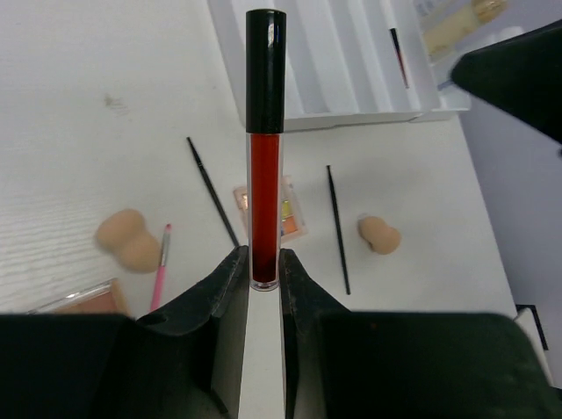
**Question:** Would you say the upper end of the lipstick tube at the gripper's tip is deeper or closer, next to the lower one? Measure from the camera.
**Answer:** Closer

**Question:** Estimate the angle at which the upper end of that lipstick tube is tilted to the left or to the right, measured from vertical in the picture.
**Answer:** 1° to the right

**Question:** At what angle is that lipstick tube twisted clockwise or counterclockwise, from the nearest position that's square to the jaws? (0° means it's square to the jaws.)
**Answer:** 1° clockwise

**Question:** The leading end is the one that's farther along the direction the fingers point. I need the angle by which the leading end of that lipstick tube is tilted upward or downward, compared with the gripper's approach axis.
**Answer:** 62° upward

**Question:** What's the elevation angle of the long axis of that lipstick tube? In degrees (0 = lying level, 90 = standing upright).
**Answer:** 29°

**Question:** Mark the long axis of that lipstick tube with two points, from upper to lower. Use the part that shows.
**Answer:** (266, 9) and (263, 290)

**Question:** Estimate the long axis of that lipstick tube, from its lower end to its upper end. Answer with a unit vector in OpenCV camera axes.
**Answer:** [0.03, -0.93, -0.37]

